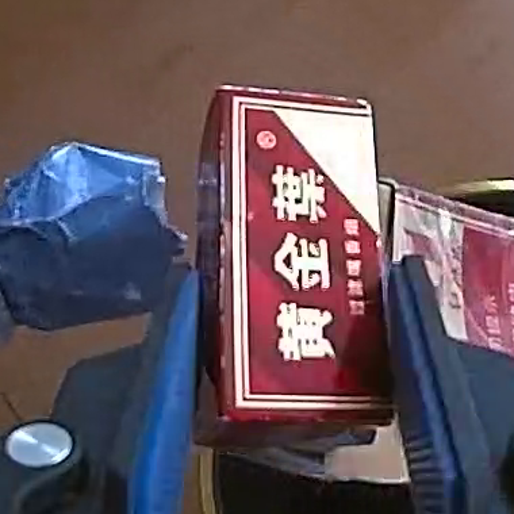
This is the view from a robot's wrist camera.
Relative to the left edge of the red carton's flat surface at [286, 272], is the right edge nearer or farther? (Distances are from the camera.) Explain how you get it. Normal (right, down, forward): (0.19, -0.23, -0.95)
Result: farther
